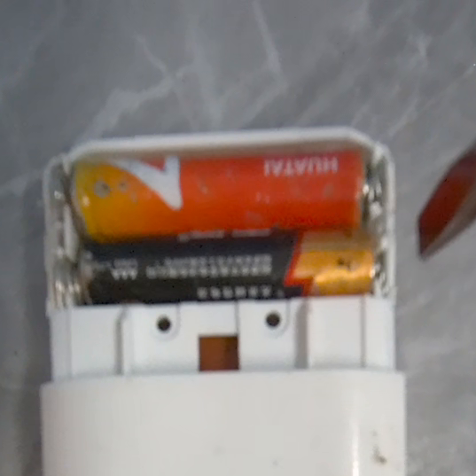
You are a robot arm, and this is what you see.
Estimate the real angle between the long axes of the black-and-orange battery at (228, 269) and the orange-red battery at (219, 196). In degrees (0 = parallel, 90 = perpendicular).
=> 2°.
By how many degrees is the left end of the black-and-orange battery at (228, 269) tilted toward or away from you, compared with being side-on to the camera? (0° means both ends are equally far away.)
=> 4° away from me.
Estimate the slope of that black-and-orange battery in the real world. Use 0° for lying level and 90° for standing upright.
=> 2°.
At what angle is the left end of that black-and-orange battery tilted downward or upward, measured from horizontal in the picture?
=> 3° downward.
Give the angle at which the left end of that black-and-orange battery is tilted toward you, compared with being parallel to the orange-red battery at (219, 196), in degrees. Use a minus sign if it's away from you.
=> 0
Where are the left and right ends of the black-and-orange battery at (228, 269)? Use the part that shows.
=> (80, 277) and (376, 260)
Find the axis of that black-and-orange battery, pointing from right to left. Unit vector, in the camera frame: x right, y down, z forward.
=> [-1.00, 0.05, 0.05]
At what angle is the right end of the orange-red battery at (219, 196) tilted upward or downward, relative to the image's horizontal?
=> 1° upward.
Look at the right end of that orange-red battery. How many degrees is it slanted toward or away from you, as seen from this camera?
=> 5° toward me.
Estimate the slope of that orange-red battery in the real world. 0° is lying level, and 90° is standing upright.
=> 3°.
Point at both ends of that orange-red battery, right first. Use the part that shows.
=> (364, 193) and (73, 198)
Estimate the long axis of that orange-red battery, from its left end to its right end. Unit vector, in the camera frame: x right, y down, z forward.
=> [1.00, -0.01, -0.05]
